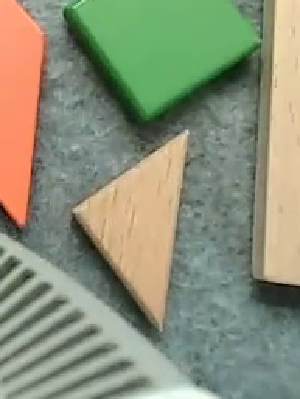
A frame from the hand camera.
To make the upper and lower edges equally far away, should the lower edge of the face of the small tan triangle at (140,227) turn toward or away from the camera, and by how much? 0 degrees
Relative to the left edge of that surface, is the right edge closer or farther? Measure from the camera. farther
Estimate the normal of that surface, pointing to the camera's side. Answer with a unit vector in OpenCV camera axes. x=0.19, y=-0.04, z=-0.98
